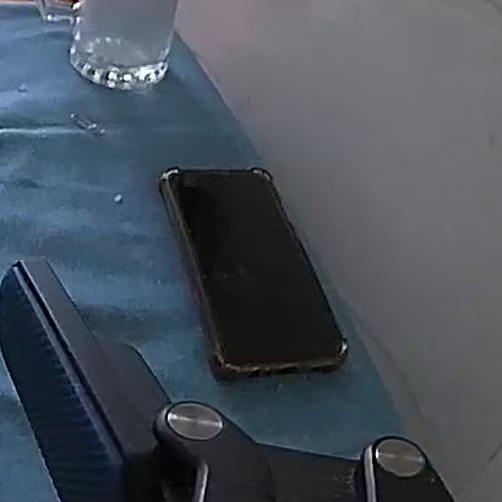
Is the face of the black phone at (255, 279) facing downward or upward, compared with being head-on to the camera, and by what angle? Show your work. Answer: Normal (right, down, forward): [0.27, -0.73, -0.63]
Result: 47 deg upward
